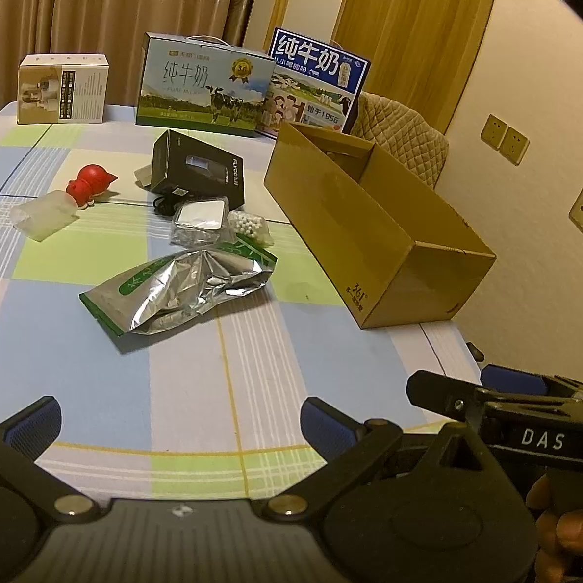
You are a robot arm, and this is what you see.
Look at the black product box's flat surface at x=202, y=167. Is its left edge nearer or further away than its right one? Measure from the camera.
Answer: nearer
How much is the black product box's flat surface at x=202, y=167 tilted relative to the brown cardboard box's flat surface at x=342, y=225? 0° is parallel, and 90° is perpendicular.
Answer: 72°
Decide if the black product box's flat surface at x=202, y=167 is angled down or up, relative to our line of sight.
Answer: up
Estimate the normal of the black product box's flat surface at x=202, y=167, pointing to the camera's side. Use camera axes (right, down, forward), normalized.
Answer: [0.75, -0.17, -0.64]
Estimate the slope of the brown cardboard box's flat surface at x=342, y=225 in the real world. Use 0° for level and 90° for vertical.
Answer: 88°
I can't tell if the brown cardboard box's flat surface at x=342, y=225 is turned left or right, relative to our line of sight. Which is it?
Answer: left
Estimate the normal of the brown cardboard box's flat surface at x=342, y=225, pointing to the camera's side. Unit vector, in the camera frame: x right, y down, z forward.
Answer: [-0.85, 0.04, -0.52]
